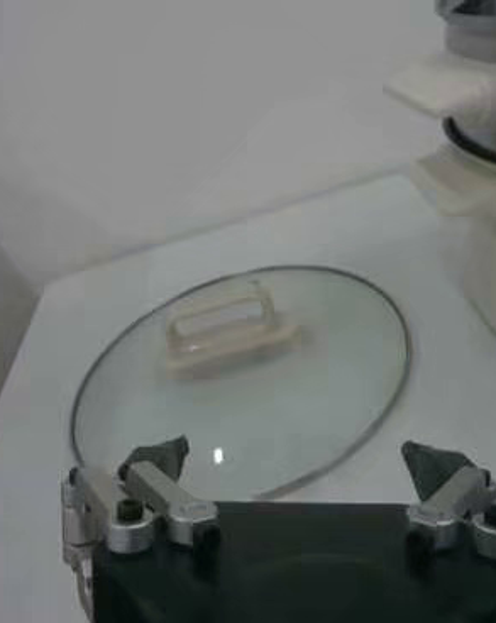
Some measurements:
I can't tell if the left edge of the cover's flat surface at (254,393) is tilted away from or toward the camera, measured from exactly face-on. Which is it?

away from the camera

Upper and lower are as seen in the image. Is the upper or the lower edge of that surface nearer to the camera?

the lower edge

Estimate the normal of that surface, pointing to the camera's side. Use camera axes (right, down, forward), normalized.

x=-0.28, y=-0.79, z=-0.55

